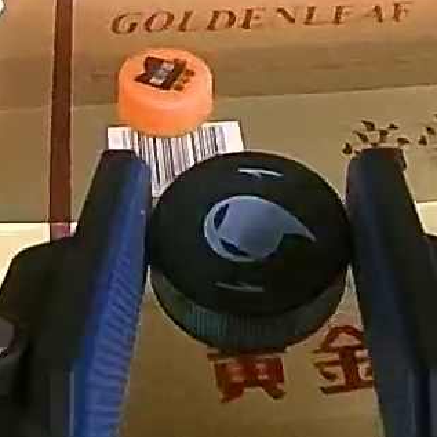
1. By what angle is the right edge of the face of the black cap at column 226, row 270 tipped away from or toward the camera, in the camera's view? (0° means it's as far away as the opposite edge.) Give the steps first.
Normal (right, down, forward): [-0.08, -0.38, -0.92]
Result: 5° toward
